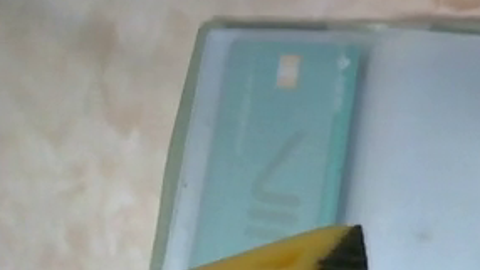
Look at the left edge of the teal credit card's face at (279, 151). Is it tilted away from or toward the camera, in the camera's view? Away from the camera.
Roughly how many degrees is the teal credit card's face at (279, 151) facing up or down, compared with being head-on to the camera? 4 degrees up.
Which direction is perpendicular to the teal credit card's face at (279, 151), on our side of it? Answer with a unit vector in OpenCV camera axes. (-0.70, -0.08, -0.71)
